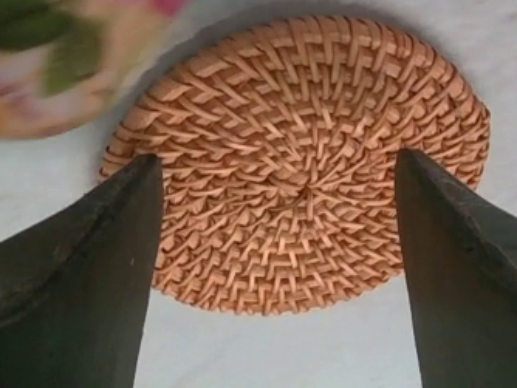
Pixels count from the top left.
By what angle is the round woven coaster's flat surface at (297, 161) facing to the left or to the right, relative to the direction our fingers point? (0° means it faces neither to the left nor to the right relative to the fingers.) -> 13° to the right.
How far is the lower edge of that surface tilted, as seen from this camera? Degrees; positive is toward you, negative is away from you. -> -42
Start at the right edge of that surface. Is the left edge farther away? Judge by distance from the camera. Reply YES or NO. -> NO
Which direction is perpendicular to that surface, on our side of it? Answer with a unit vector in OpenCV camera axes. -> (0.19, 0.69, -0.70)
